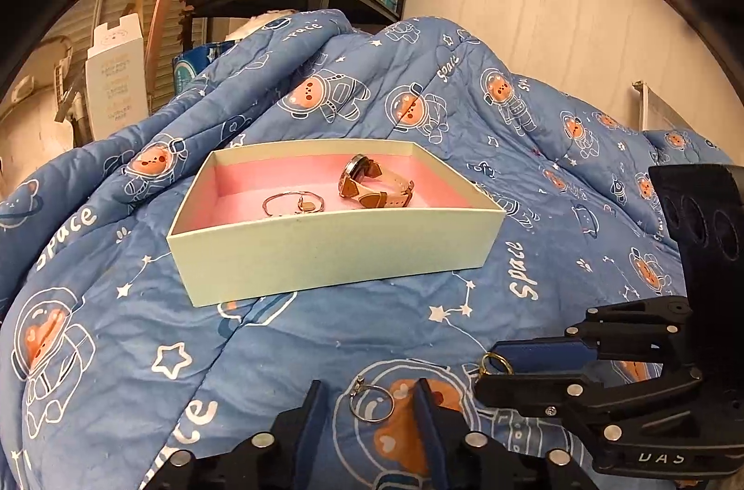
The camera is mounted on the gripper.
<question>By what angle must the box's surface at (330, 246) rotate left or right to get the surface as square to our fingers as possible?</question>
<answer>turn it left by 21 deg</answer>
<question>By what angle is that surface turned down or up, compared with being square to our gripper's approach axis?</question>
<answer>down by 35 deg</answer>
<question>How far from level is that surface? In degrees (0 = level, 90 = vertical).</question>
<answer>89 deg</answer>
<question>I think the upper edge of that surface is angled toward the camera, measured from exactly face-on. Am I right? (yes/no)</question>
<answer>yes</answer>
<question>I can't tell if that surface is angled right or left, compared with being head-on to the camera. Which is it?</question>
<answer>right</answer>
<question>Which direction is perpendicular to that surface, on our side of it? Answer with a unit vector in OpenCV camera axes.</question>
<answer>(0.31, 0.57, -0.76)</answer>
